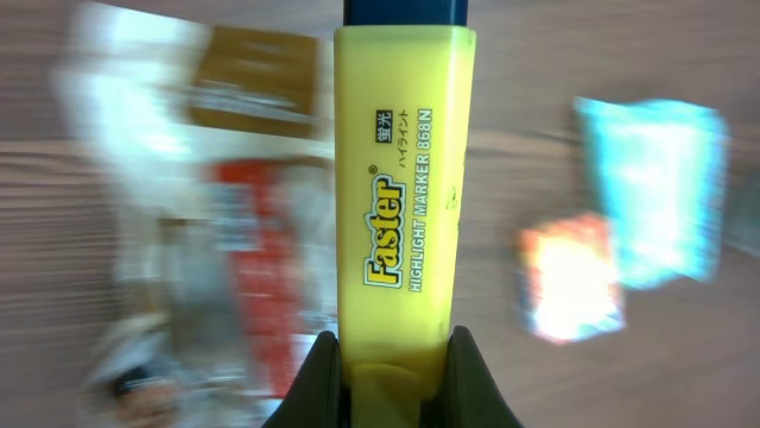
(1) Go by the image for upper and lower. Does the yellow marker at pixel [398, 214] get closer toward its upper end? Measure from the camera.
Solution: yes
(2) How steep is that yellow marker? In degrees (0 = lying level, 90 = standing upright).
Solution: 6°
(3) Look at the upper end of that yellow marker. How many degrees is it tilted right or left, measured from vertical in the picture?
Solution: 0°
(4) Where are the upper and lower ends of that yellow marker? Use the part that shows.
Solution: [398, 0] and [397, 427]
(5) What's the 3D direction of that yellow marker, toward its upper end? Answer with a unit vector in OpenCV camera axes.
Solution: x=-0.01, y=-0.96, z=-0.27
